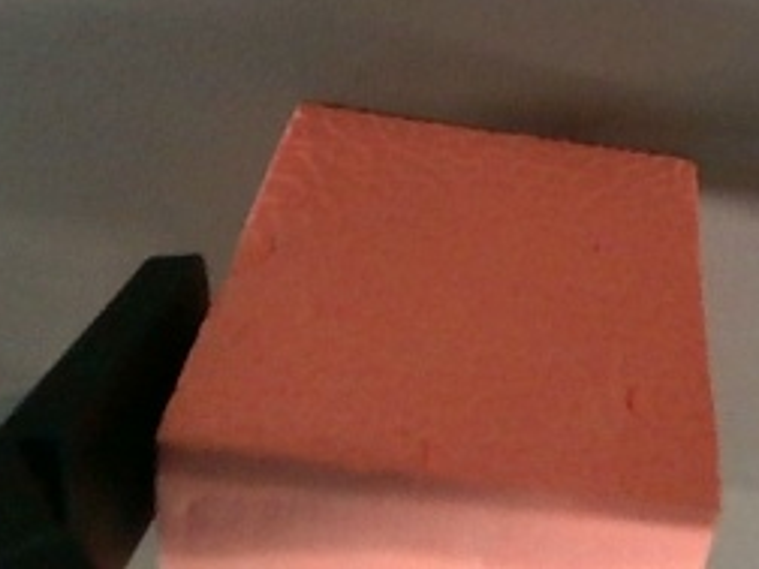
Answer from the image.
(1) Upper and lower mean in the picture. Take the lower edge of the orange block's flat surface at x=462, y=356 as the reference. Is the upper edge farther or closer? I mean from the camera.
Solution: farther
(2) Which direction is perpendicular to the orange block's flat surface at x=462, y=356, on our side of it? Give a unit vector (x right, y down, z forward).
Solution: [0.05, -0.67, -0.74]
